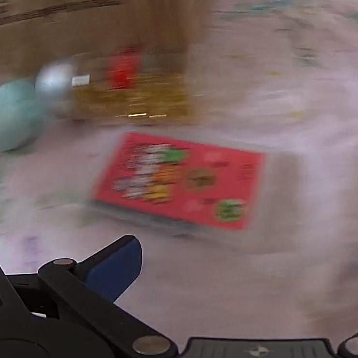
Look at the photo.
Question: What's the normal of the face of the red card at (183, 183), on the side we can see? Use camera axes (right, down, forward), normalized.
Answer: [-0.16, -0.56, -0.81]

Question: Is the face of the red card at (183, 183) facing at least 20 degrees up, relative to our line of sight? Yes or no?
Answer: Yes.

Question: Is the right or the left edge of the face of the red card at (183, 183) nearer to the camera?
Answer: Right.

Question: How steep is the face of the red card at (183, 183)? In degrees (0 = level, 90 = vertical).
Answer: 2 degrees.

